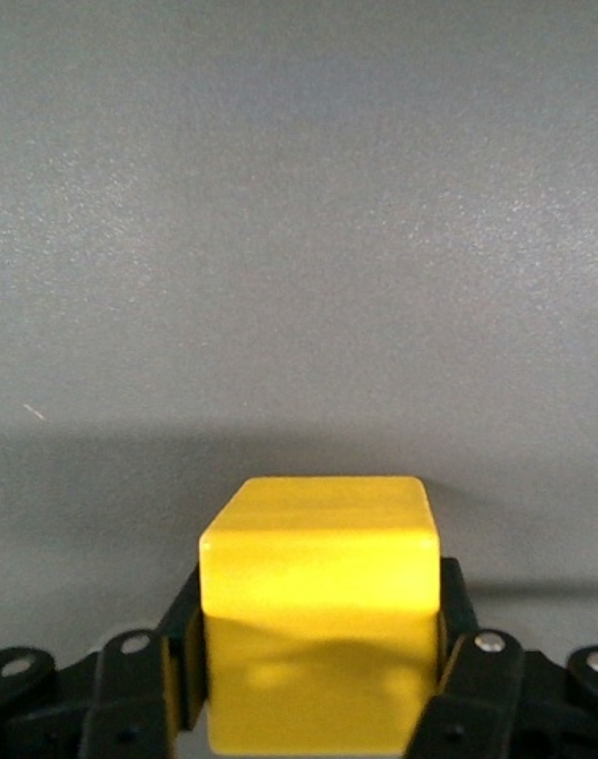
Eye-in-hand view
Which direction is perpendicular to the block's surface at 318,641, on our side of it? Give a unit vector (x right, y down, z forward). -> x=-0.07, y=0.06, z=-1.00
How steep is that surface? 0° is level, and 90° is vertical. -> 2 deg
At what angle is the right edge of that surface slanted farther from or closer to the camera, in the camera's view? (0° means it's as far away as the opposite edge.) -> 2 deg closer
